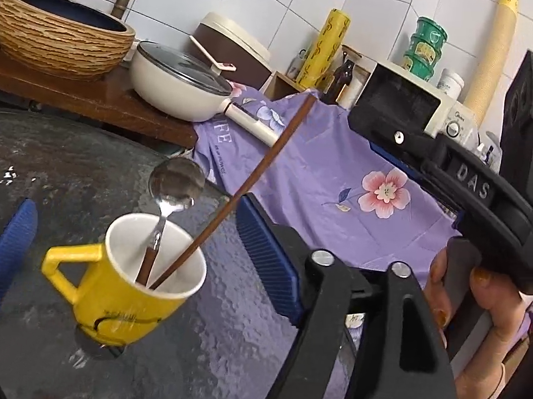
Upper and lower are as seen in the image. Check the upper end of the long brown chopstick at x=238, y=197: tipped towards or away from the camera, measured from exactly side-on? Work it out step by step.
Ends: upper x=313, y=95; lower x=151, y=289
Axis, lower to upper (right, down, forward): (0.64, -0.75, -0.17)
Result: Towards.
